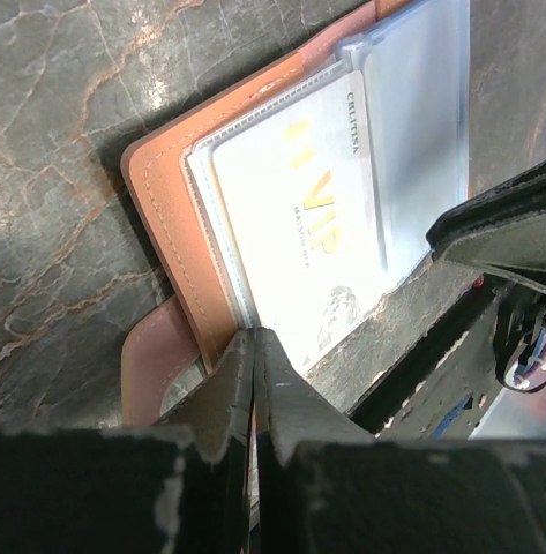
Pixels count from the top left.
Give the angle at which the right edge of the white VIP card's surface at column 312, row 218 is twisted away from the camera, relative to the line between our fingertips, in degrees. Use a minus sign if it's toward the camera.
45
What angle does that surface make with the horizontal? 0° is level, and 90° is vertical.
1°
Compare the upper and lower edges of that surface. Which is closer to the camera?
The upper edge
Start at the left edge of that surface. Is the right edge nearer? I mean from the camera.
No
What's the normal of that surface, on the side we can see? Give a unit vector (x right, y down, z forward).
x=0.72, y=0.29, z=-0.62
